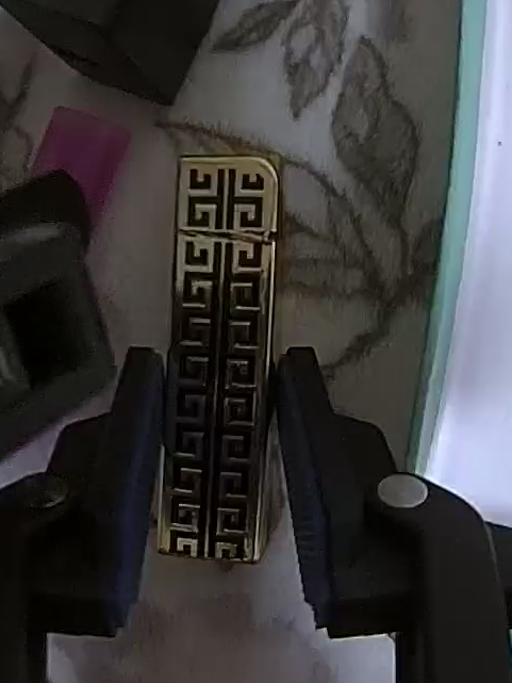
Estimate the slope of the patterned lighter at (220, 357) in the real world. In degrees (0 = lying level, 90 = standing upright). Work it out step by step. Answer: Ends: upper (233, 154); lower (206, 559)
Axis, lower to upper (right, down, forward): [0.06, -1.00, -0.03]
Up: [-0.25, 0.03, -0.97]
Result: 1 degree
